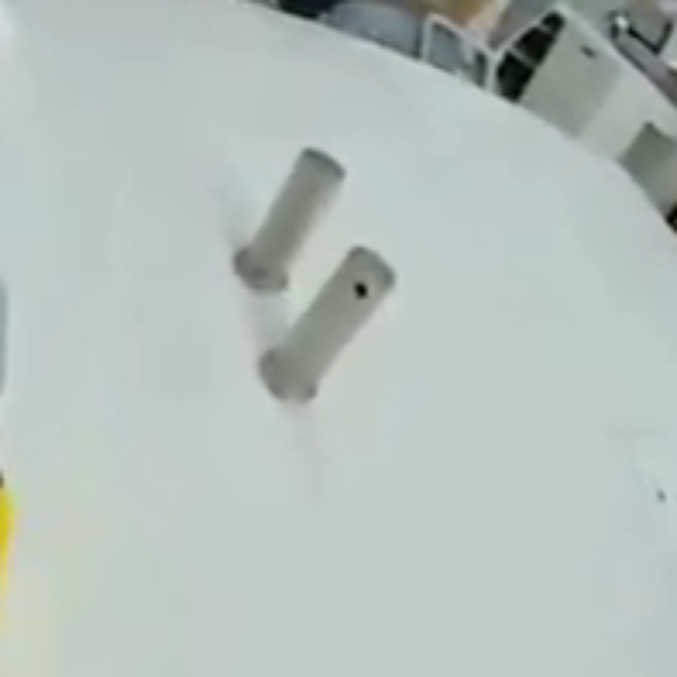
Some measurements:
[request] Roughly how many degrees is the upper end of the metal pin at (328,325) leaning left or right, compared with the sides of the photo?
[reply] 38 degrees right
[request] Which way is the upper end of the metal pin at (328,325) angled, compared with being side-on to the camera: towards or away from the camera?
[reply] towards
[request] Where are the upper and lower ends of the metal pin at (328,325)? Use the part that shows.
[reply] (379,256) and (275,392)
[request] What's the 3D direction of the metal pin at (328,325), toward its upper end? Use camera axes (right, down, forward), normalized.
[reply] (0.54, -0.64, -0.55)
